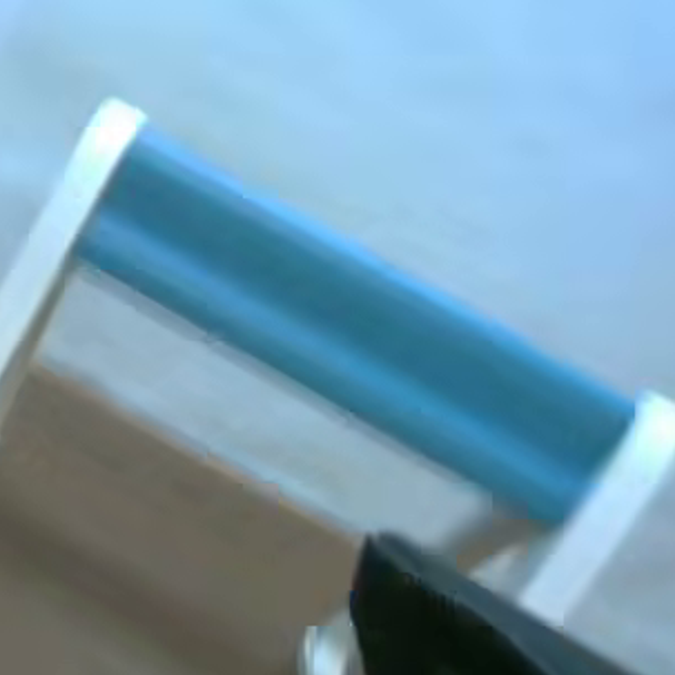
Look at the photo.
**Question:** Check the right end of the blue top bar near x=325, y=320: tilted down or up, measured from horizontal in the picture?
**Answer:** down

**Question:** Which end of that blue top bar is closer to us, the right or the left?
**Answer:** the left end

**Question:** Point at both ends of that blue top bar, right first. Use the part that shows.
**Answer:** x=599, y=475 and x=103, y=193

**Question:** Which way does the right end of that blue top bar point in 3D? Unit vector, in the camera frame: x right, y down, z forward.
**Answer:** x=0.84, y=0.51, z=0.21

